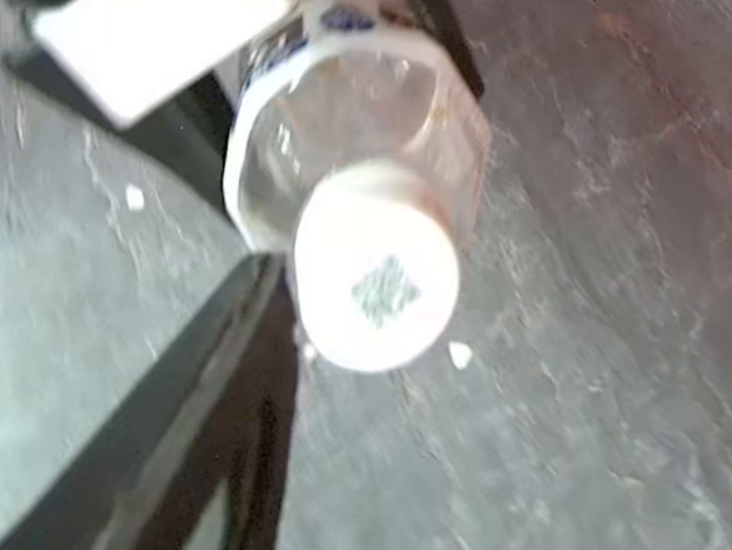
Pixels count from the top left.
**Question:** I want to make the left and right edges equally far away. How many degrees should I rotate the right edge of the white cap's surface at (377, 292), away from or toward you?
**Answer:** Turn it 8° toward me.

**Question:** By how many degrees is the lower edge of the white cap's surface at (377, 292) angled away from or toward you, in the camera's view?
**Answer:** 33° away from me.

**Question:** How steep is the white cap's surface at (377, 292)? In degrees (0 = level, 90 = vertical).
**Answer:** 45°.

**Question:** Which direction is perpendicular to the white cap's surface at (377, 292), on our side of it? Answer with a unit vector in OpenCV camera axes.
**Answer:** [0.10, 0.52, -0.85]

